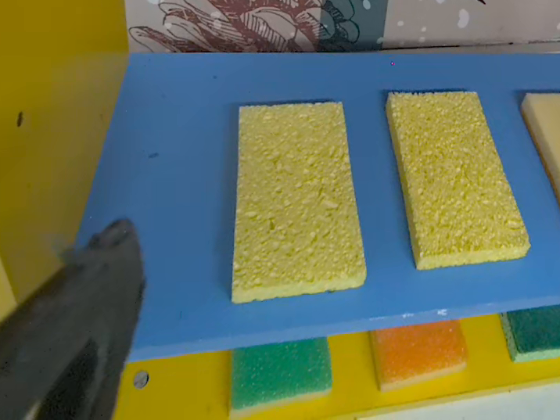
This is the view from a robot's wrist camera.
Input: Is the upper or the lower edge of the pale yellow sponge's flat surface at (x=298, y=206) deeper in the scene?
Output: upper
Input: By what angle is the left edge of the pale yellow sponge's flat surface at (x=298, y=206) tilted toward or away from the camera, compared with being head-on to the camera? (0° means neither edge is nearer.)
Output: 4° toward
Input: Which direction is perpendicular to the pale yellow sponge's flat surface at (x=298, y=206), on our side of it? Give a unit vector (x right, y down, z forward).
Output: x=0.04, y=-0.52, z=-0.85
